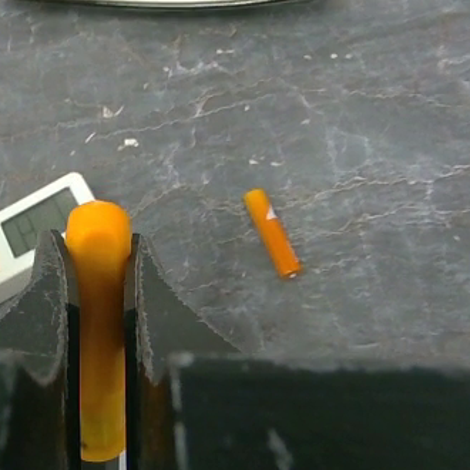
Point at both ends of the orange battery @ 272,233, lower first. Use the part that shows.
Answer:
293,277 and 251,190
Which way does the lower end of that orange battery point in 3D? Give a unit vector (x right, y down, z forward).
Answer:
[0.37, 0.85, -0.37]
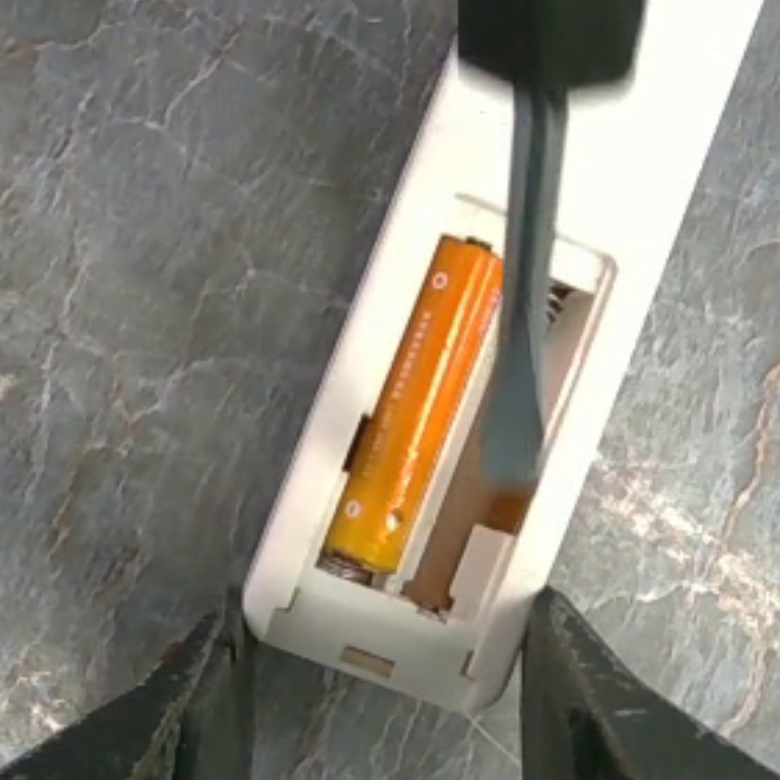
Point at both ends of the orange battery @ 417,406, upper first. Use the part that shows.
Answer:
481,241 and 355,568
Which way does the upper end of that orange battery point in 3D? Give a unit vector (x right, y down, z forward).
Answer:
[0.36, -0.93, 0.05]
